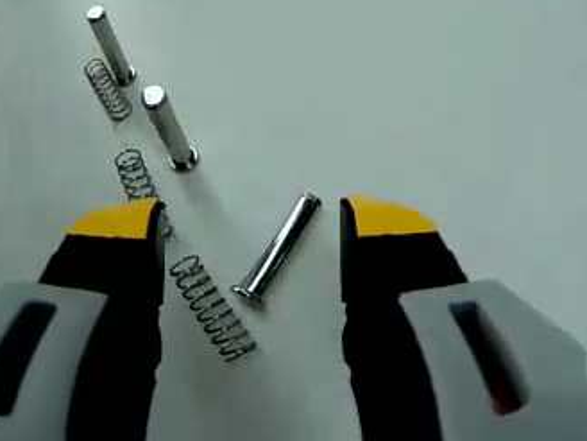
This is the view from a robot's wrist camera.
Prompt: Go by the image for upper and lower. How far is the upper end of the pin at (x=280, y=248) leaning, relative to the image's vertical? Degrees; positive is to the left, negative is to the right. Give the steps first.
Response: Ends: upper (x=313, y=195); lower (x=245, y=298)
Result: -34

